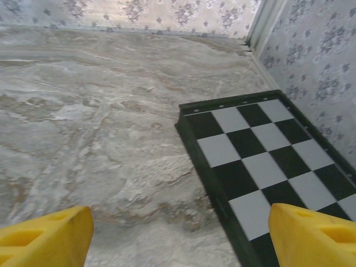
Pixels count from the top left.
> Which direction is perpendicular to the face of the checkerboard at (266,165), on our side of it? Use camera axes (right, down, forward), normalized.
(0.15, -0.62, -0.77)
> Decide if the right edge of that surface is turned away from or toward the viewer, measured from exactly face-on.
Away from the viewer.
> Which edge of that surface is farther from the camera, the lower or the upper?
The upper edge.
